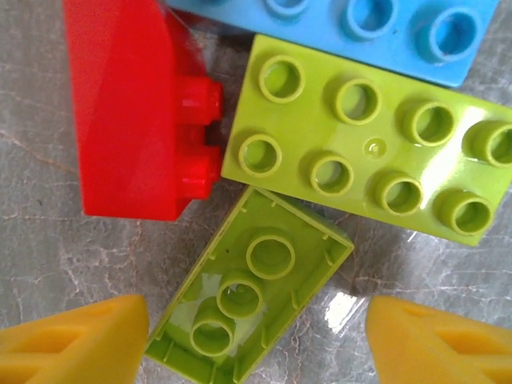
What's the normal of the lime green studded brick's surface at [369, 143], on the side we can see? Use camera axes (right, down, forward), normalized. x=-0.03, y=0.27, z=-0.96
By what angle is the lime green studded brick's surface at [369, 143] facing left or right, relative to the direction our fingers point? 1° left
